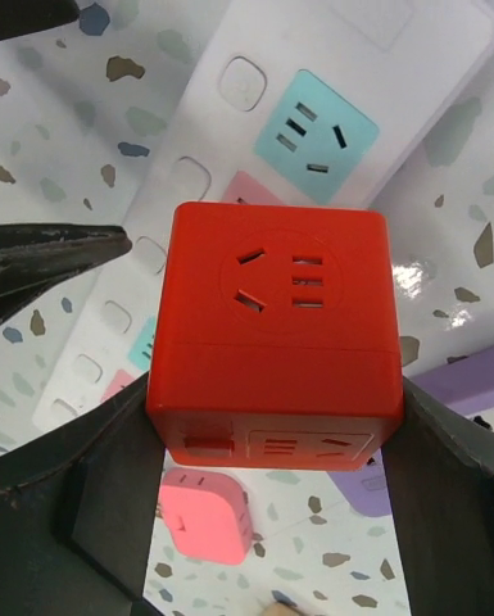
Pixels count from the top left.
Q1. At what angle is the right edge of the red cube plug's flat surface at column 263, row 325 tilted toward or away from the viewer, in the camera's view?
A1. 2 degrees away from the viewer.

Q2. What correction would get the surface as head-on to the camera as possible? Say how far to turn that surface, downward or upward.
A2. Turn it 26 degrees downward.

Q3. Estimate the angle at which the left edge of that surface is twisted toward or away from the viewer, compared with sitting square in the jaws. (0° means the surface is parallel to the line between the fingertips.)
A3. 3 degrees toward the viewer.

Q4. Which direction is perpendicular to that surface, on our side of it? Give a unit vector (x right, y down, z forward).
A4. [0.00, -0.46, -0.89]

